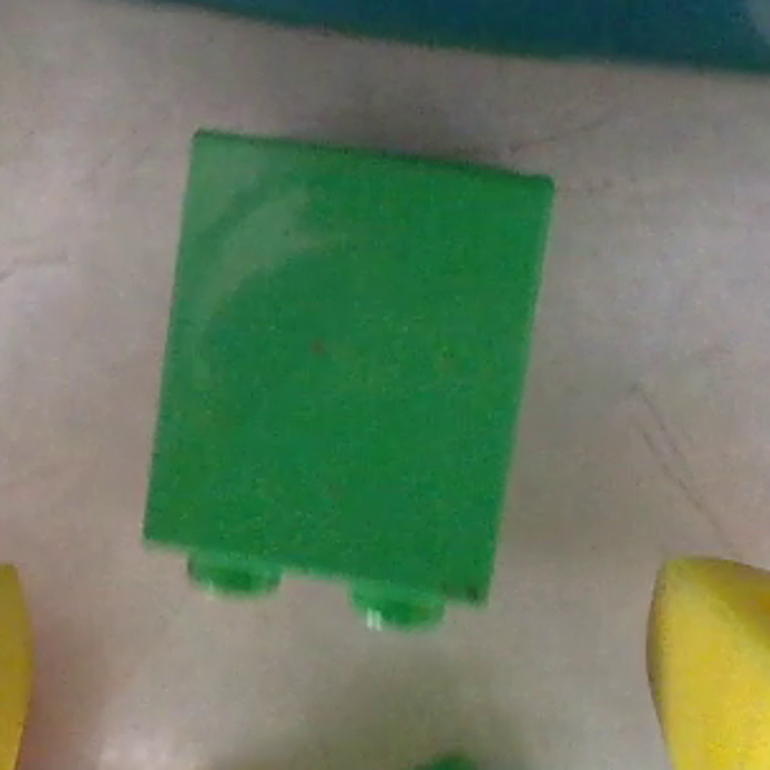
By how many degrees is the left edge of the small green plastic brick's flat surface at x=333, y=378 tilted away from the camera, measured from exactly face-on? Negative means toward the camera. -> 7
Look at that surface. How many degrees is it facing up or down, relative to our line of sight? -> Down by 11 deg.
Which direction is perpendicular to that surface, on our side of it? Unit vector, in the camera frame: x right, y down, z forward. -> [-0.07, 0.20, -0.98]
